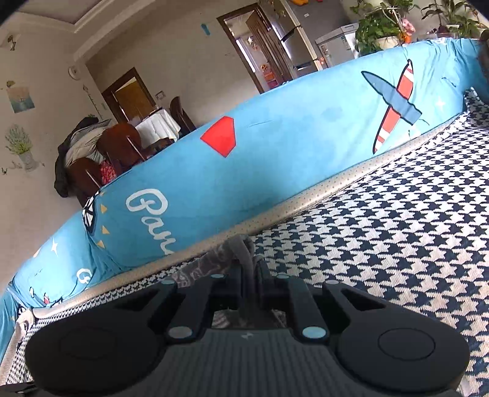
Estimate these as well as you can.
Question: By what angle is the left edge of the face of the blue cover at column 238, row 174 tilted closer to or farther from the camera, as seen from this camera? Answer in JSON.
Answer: {"direction": "farther", "degrees": 8}

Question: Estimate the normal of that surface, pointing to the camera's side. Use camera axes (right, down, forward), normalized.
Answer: (-0.11, 0.16, -0.98)

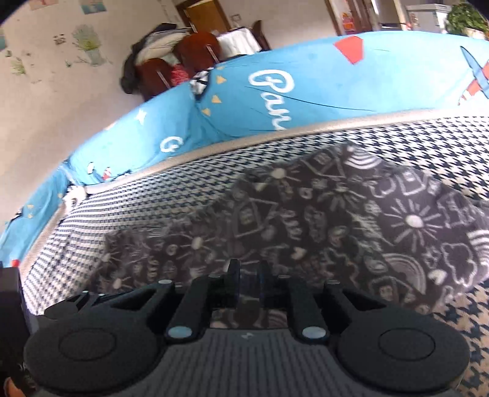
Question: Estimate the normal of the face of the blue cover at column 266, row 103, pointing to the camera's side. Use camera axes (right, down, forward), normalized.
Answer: (-0.35, 0.39, -0.85)

